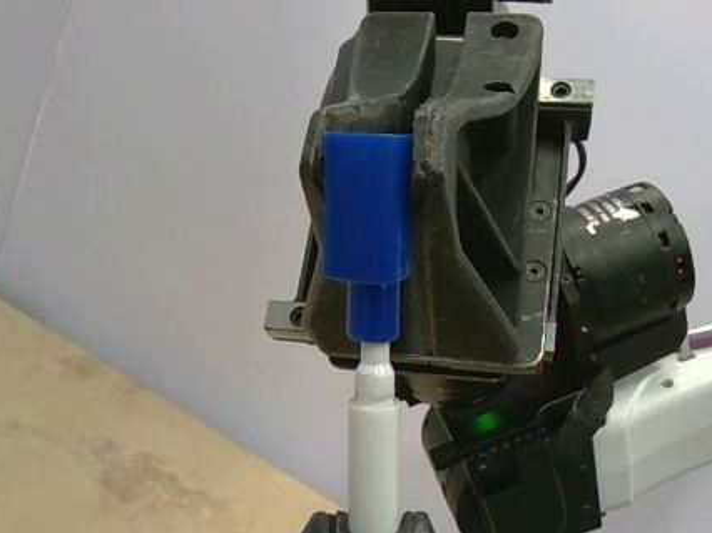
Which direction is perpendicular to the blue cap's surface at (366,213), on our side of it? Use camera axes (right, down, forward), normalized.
[-0.16, 0.17, -0.97]
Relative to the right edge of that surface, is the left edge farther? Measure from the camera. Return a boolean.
true
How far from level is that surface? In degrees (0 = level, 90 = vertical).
89 degrees
